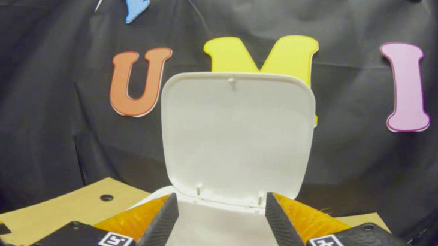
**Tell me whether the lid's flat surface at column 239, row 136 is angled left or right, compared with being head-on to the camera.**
left

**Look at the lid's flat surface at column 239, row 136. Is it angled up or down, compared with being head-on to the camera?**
down

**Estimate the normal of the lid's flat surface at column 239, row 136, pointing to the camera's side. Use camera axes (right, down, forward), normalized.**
[-0.31, 0.24, -0.92]

